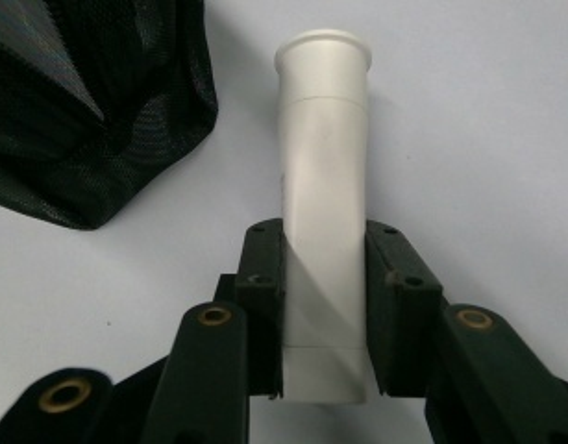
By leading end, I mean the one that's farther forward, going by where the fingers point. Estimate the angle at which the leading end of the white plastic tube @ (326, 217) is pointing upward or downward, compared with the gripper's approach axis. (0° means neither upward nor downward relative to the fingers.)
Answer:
upward by 71°
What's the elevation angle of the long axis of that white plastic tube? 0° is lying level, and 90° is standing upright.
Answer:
13°
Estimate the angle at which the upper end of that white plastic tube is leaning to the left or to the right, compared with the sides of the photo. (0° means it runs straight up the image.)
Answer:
0°
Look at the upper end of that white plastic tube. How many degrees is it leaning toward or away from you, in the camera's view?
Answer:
away from me by 3°
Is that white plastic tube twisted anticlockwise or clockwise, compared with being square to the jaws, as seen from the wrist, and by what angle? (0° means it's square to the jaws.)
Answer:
0°
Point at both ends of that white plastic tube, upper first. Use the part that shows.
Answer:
(326, 30) and (326, 403)
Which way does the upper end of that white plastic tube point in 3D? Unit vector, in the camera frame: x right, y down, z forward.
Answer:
[0.00, -1.00, 0.02]
